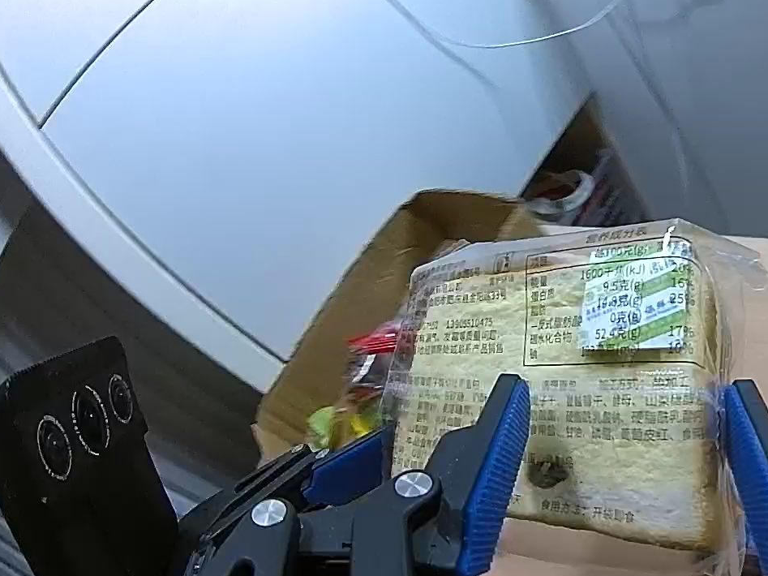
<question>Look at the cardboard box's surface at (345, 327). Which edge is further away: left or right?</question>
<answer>The right edge</answer>
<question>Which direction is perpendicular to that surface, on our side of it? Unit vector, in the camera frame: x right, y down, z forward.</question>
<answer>(0.31, 0.06, -0.95)</answer>
